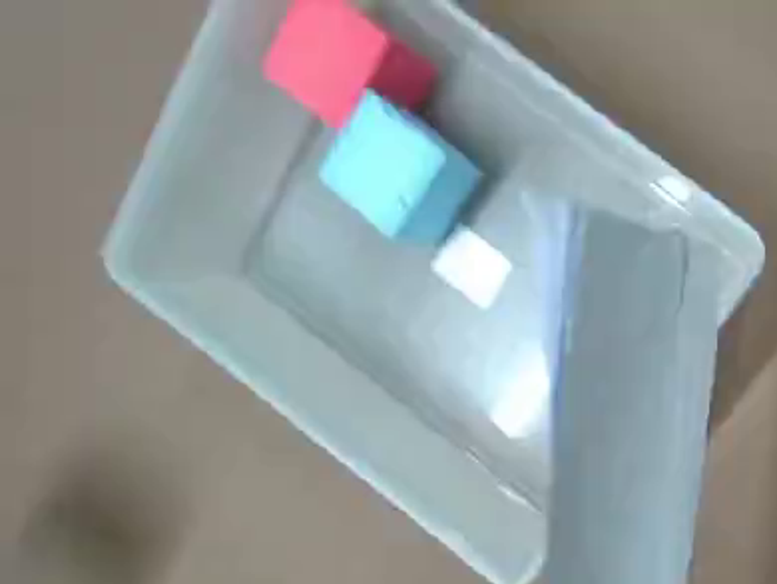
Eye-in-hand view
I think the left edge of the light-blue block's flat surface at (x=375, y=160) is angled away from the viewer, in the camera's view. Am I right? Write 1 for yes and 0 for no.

1

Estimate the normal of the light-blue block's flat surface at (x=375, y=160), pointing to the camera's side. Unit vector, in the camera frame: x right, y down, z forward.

[-0.44, 0.03, -0.90]

